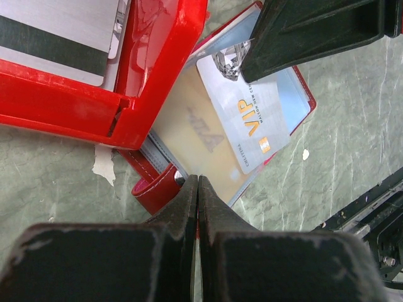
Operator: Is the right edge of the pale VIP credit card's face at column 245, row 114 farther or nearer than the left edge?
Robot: farther
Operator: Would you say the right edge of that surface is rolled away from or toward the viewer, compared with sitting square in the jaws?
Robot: away
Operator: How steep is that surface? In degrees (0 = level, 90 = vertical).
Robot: 2 deg
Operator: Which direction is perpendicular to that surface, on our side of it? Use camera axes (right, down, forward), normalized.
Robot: [0.48, 0.01, -0.87]
